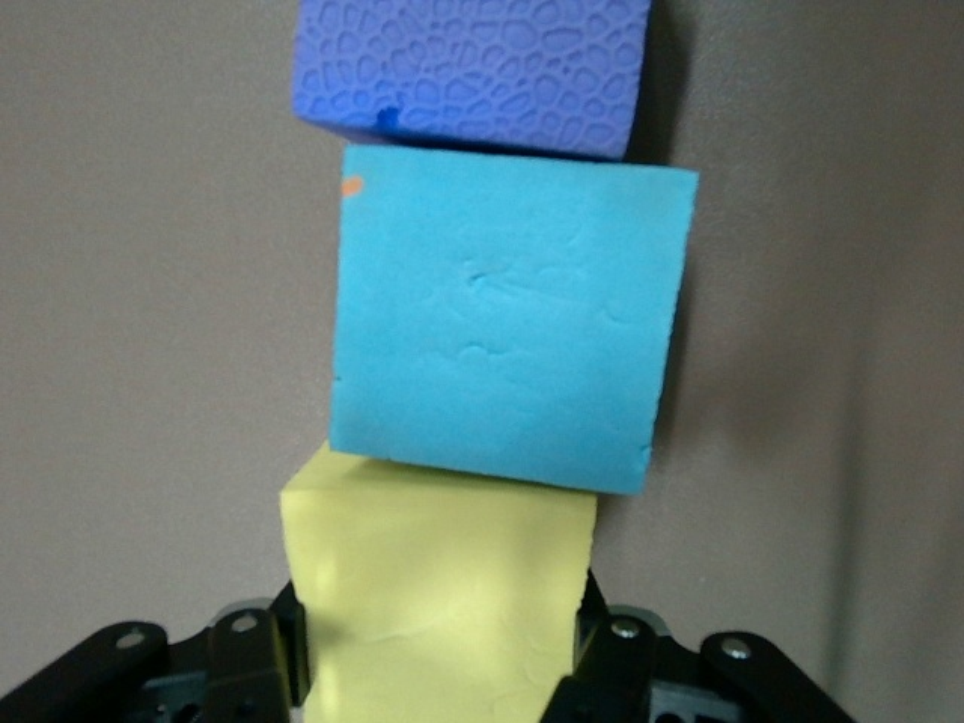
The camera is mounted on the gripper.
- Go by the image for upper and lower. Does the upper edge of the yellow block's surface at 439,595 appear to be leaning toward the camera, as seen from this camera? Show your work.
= Normal (right, down, forward): (0.00, 0.16, -0.99)
Result: Yes.
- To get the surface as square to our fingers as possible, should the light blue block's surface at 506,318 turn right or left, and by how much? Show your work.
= Normal (right, down, forward): (-0.11, 0.21, -0.97)
Fingers: (0.01, -0.08, 1.00)
Result: Turn it 6 degrees right.
